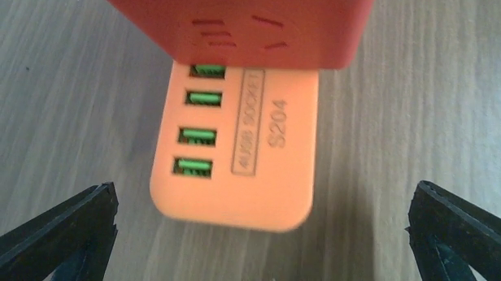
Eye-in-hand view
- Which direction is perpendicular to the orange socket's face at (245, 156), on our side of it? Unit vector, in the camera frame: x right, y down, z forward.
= [-0.16, -0.15, -0.98]
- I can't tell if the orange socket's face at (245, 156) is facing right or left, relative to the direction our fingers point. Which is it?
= Left
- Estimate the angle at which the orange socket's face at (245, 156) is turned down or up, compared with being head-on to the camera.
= Up by 6°
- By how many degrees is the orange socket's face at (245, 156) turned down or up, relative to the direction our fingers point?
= Up by 43°
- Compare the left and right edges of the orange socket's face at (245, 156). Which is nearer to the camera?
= The right edge
